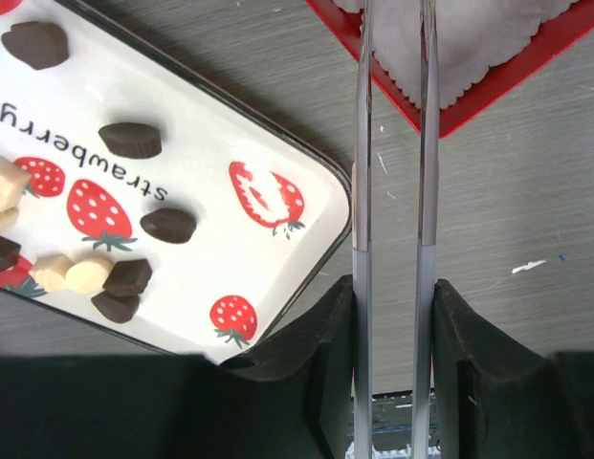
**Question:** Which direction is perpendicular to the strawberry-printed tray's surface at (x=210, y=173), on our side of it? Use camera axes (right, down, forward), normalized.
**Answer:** x=-0.21, y=0.58, z=-0.79

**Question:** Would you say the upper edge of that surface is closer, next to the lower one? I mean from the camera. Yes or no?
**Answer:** Yes.

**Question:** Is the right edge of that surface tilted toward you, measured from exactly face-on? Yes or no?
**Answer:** Yes.

